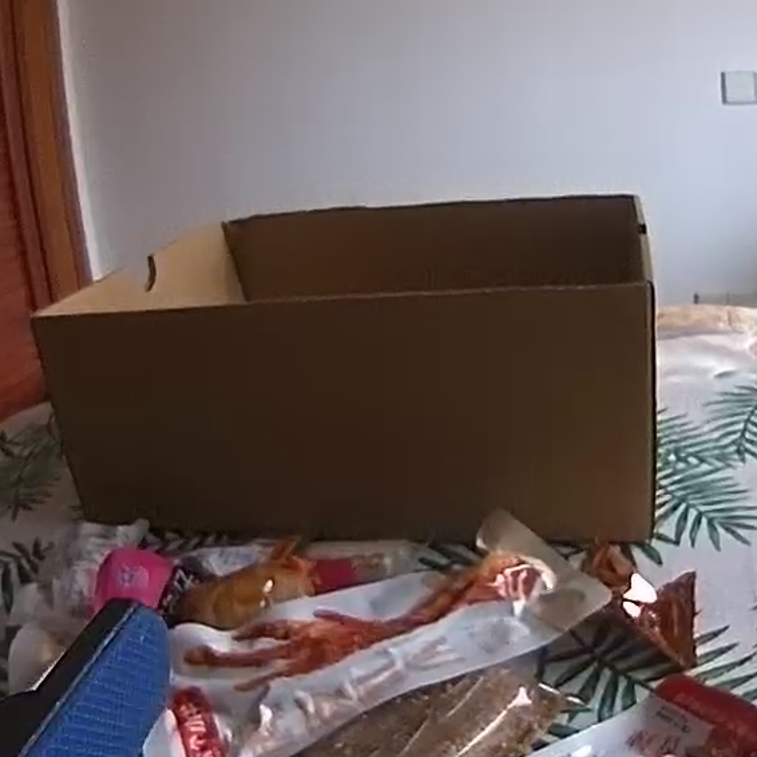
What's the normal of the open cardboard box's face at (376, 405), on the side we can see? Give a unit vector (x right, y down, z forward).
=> (-0.25, 0.41, -0.88)
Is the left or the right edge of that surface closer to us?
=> the right edge
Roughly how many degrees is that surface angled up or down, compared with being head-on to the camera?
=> 27° down
